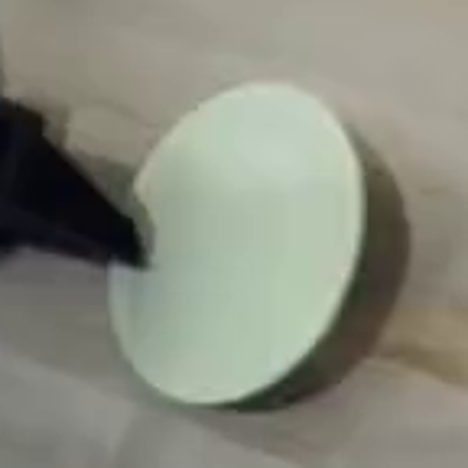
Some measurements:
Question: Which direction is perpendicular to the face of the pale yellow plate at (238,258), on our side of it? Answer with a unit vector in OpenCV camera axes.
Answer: (-0.51, -0.33, -0.80)

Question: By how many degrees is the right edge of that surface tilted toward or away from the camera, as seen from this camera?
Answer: Toward by 32°.

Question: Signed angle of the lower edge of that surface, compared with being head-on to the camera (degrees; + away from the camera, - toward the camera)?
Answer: -21

